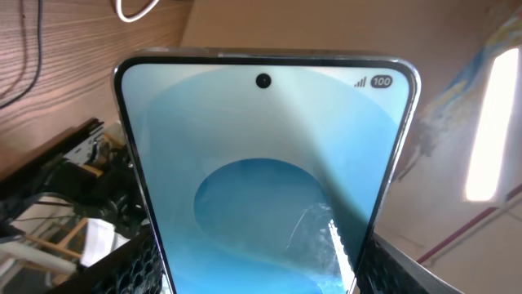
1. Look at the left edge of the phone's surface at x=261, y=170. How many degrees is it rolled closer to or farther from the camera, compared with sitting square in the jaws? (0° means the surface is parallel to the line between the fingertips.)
1° farther
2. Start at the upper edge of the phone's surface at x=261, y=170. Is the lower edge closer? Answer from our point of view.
no
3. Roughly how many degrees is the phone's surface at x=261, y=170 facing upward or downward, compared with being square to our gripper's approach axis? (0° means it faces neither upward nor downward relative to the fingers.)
1° down
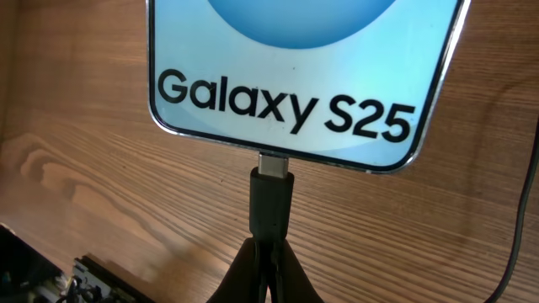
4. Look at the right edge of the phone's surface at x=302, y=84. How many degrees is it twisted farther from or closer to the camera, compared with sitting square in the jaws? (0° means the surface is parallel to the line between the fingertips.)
13° closer
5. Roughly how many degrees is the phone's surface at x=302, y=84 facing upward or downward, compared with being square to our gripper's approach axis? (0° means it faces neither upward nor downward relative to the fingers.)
10° up
